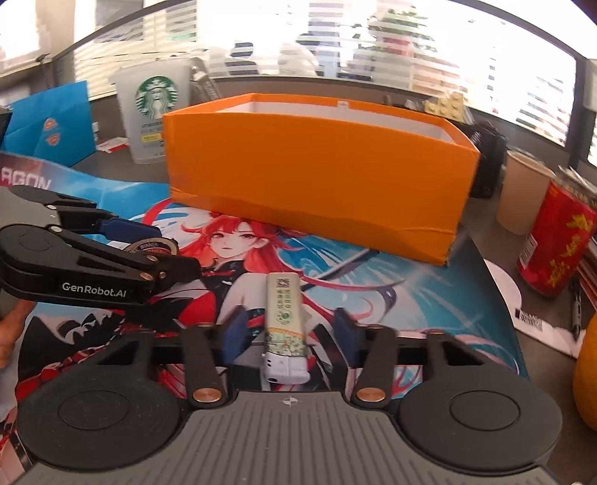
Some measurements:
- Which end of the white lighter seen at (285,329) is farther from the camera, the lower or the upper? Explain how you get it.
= Ends: lower (287,385); upper (283,272)
Axis, upper to lower (right, down, forward): (0.07, 0.47, -0.88)
Result: Upper
